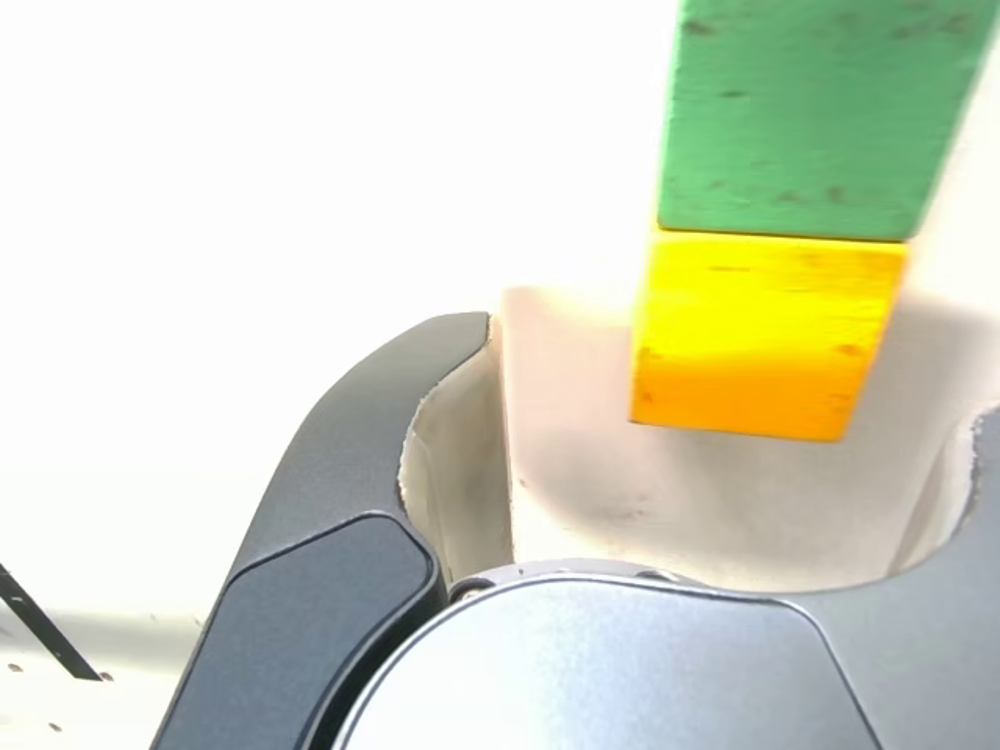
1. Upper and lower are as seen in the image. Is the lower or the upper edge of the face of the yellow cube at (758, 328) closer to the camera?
The upper edge.
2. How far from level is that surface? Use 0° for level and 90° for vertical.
1°.
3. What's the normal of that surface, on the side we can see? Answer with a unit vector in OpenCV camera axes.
x=-0.20, y=0.53, z=-0.82
